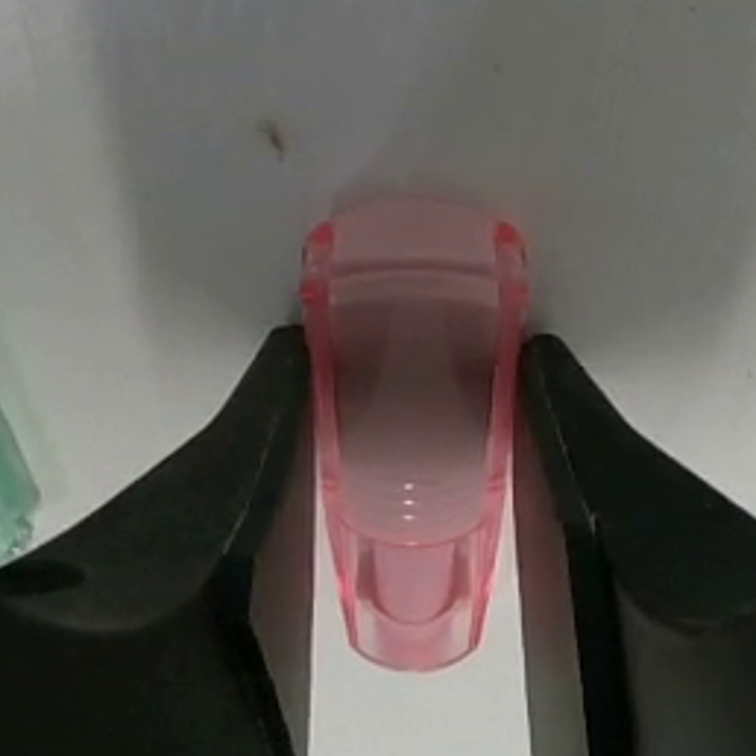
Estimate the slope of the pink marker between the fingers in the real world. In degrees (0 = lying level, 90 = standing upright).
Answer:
11°
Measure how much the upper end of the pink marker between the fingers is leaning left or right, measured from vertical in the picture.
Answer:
3° left
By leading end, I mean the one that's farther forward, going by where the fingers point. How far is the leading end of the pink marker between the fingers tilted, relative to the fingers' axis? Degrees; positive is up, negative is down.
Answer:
66
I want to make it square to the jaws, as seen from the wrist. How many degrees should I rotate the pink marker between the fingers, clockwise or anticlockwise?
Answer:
turn it 2° clockwise
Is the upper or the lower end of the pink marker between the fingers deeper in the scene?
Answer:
the lower end
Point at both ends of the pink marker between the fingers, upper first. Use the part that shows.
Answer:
column 401, row 200 and column 427, row 669
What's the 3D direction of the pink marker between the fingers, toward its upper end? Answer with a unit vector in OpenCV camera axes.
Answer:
x=-0.06, y=-0.82, z=-0.56
